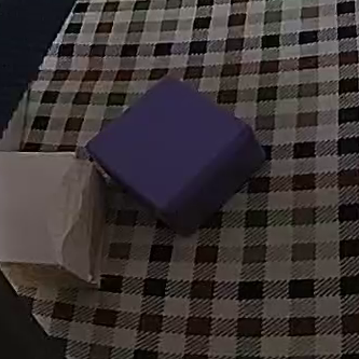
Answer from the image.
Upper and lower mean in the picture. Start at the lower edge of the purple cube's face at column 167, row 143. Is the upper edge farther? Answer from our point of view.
yes
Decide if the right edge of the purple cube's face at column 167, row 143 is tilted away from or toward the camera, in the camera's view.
toward
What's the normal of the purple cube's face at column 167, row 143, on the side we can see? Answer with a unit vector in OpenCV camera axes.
[-0.30, -0.45, -0.84]
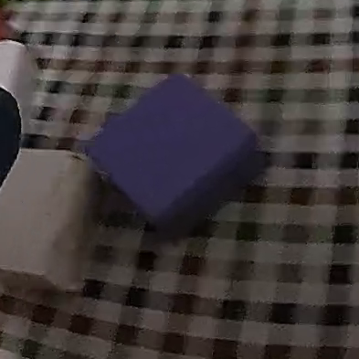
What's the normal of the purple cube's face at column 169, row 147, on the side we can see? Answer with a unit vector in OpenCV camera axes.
[-0.24, -0.42, -0.87]
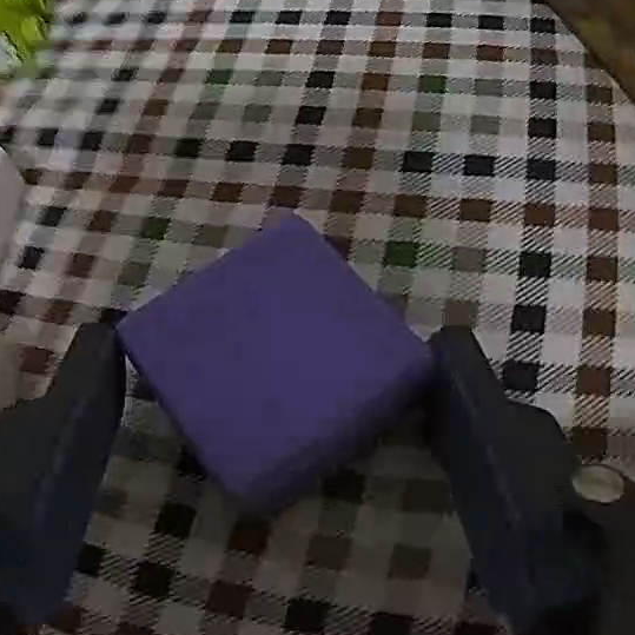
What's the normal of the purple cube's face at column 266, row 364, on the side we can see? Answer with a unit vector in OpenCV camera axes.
[-0.07, -0.44, -0.90]
